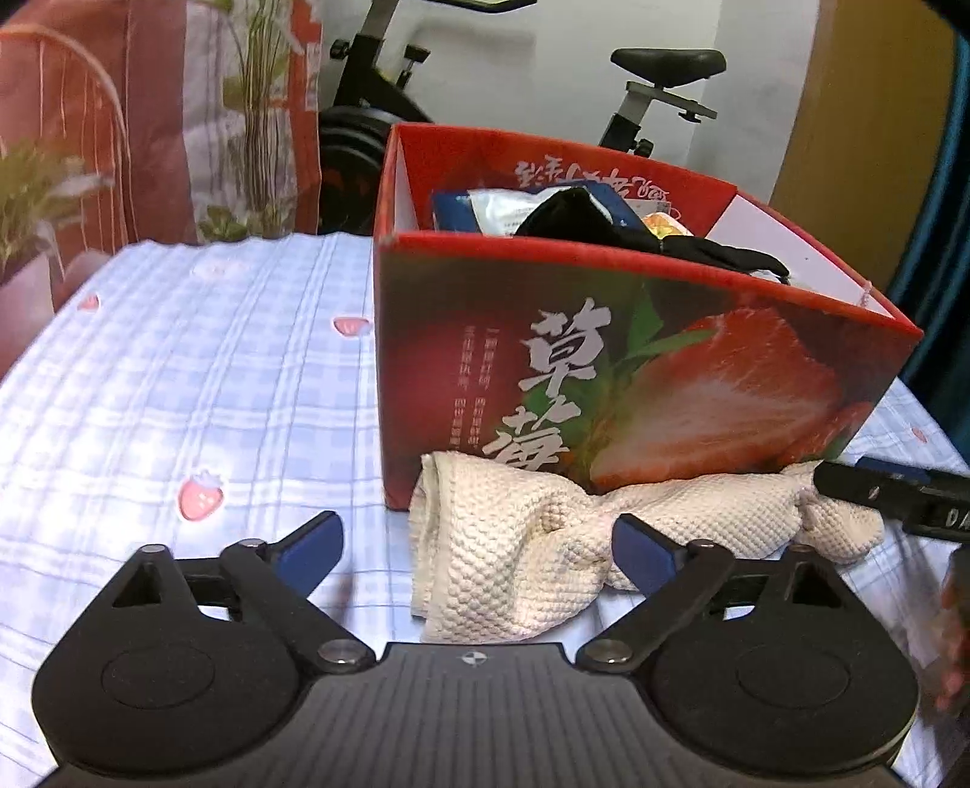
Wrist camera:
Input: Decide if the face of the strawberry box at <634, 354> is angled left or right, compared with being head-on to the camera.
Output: right
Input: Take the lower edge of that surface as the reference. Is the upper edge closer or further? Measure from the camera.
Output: closer
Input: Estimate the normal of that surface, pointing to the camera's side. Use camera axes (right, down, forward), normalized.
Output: x=0.15, y=0.66, z=-0.74
